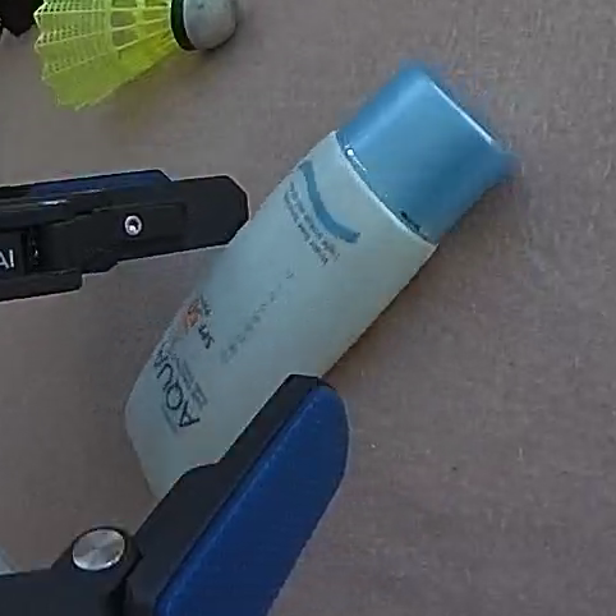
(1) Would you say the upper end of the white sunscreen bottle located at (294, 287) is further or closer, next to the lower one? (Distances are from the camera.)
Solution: closer
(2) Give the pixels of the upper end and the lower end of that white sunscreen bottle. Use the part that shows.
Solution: (468, 110) and (132, 471)
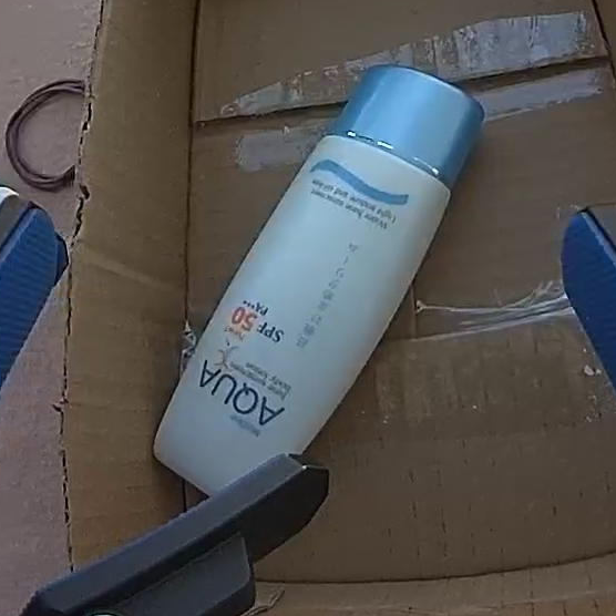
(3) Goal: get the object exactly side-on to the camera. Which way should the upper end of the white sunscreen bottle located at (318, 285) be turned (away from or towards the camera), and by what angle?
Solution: turn it 4° towards the camera
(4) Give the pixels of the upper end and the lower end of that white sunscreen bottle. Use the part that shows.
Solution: (434, 75) and (193, 487)
